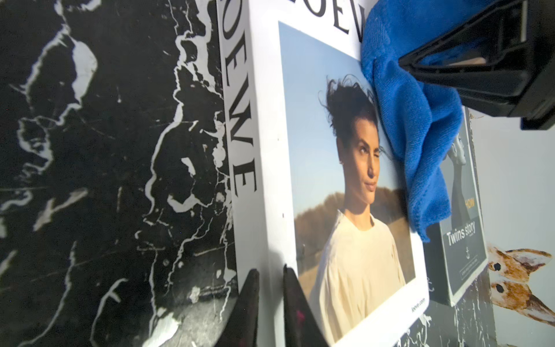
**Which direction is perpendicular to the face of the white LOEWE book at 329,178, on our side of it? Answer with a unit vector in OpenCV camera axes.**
[0.56, -0.09, -0.82]

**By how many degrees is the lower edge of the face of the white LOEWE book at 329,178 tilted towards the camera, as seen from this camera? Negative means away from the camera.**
7

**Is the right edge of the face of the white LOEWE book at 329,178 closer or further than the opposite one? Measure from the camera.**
further

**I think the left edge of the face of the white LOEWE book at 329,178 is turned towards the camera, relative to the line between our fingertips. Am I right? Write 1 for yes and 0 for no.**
1

